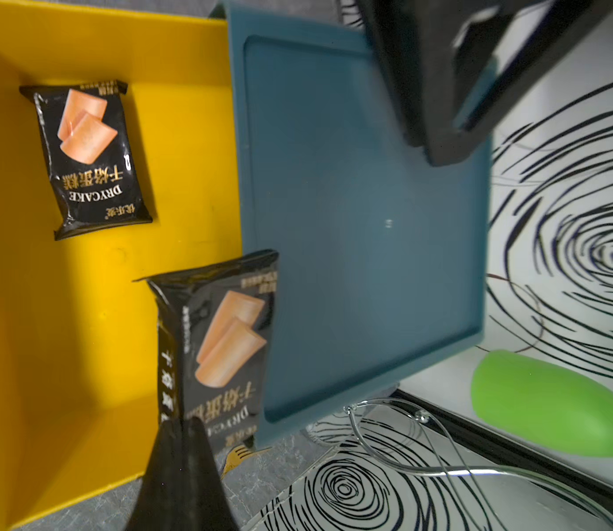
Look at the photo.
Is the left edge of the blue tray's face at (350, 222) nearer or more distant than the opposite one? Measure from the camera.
nearer
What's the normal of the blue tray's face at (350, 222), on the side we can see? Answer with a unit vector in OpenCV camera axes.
x=0.70, y=0.10, z=-0.70
